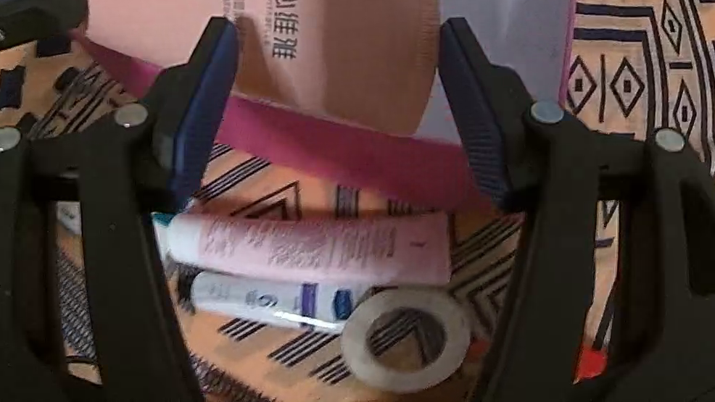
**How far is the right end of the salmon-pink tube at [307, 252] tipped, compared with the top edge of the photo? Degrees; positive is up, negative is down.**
-1

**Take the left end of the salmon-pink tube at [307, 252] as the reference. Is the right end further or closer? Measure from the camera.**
Closer.

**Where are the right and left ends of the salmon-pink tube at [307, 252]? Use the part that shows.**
[449, 244] and [165, 238]

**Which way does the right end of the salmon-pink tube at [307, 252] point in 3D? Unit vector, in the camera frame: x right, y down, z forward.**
(0.99, -0.04, -0.11)

